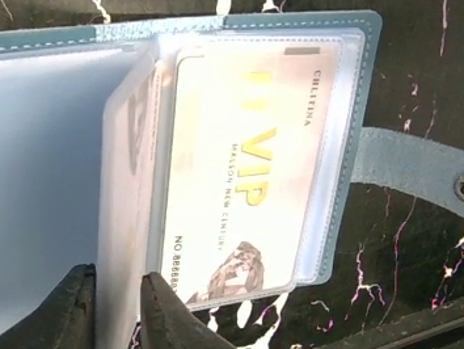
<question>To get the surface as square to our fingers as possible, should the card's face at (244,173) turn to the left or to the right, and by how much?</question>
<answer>turn it 23 degrees to the left</answer>
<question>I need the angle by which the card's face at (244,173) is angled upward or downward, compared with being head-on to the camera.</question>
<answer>24 degrees downward</answer>
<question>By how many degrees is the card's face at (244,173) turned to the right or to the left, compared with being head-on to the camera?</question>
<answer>35 degrees to the right</answer>
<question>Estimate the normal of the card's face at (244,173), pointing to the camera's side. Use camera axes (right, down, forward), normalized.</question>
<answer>[0.52, 0.35, -0.78]</answer>
